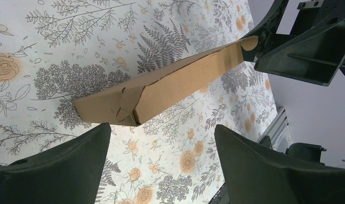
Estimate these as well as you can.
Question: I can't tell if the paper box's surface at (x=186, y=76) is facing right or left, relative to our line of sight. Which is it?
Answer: right

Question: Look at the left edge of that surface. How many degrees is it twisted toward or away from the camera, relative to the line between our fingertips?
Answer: toward by 45 degrees

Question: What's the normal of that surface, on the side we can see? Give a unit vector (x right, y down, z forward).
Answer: x=0.73, y=0.07, z=-0.68

